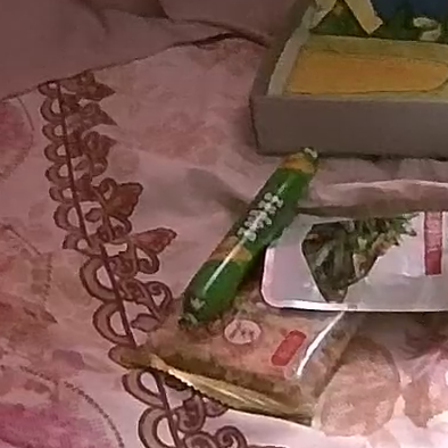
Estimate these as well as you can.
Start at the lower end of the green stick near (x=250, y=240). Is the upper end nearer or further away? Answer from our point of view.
further away
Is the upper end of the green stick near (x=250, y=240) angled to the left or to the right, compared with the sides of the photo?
right
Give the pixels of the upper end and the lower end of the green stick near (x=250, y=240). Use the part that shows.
(x=312, y=152) and (x=188, y=329)
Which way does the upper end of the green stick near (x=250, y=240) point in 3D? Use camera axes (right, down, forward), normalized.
[0.42, -0.56, 0.71]
